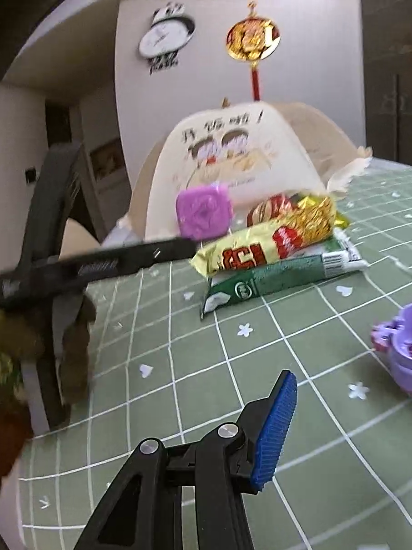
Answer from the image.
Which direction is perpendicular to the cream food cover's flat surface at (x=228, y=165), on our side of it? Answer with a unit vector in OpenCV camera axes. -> x=-0.28, y=-0.06, z=-0.96
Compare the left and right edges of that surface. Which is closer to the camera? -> Right.
